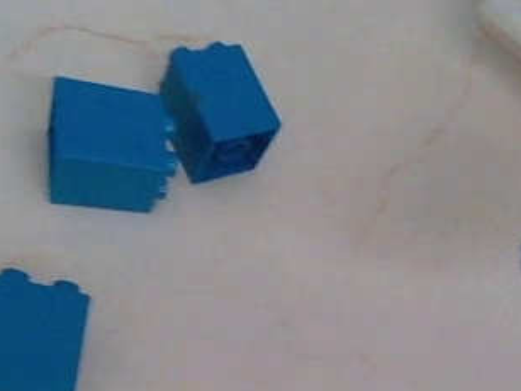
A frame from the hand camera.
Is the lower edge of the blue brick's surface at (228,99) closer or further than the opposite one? Closer.
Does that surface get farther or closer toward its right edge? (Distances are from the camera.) Farther.
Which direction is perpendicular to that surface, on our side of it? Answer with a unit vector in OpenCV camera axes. [0.35, -0.50, -0.79]
